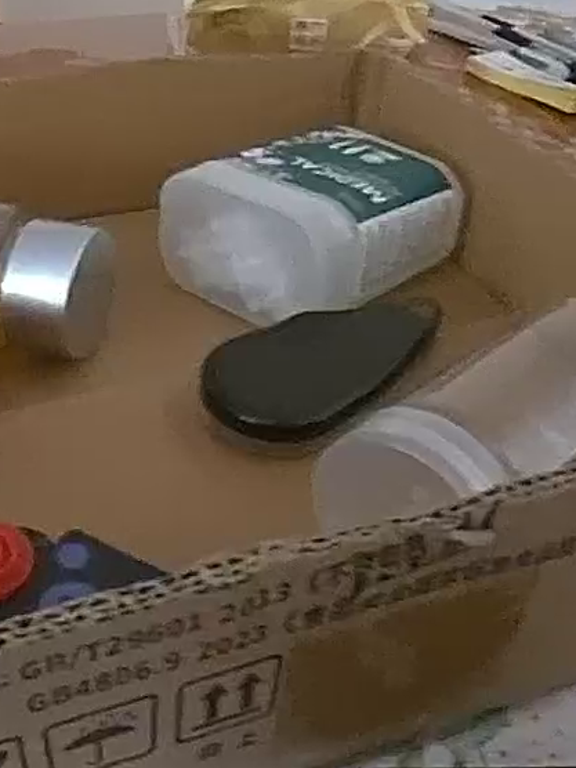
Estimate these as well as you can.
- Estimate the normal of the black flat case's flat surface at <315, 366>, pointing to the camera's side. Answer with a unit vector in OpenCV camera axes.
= x=0.16, y=-0.75, z=-0.64
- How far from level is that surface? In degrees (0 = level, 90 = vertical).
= 5°.
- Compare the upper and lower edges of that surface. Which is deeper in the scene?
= The upper edge.
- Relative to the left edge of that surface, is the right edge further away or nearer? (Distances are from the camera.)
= Further away.
